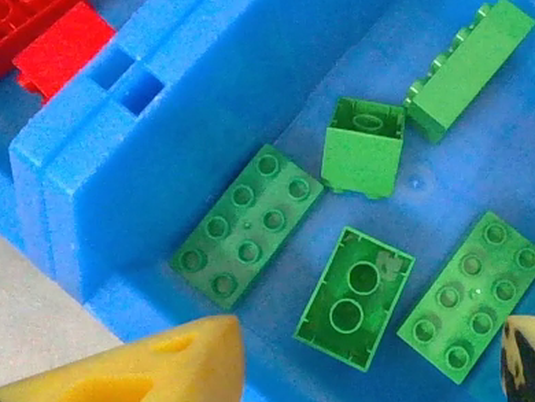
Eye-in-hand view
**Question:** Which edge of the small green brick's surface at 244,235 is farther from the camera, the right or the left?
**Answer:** left

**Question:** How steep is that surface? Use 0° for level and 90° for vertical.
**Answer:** 1 deg

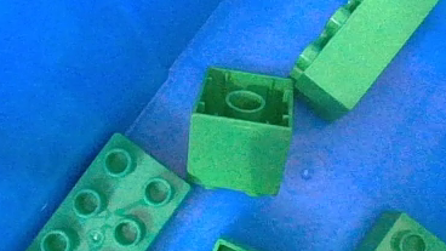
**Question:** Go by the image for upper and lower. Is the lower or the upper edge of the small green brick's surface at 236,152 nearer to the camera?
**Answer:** upper

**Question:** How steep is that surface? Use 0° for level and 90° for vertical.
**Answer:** 31 deg

